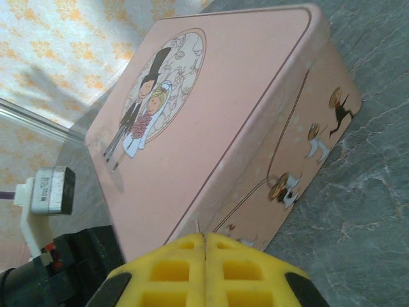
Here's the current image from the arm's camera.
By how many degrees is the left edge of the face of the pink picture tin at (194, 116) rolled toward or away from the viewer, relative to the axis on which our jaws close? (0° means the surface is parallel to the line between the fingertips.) 42 degrees away
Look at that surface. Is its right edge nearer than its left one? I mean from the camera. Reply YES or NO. YES
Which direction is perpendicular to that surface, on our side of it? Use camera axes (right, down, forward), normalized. [-0.68, -0.36, -0.63]
